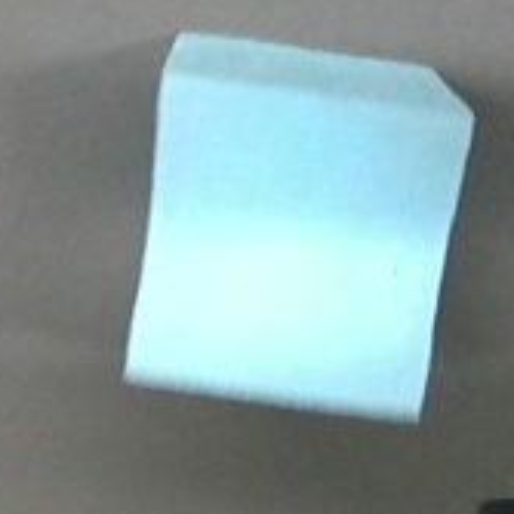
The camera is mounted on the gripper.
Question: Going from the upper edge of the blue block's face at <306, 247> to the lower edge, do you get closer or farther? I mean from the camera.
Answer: farther

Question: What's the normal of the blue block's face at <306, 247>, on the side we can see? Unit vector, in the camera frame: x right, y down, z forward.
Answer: [-0.01, 0.20, -0.98]

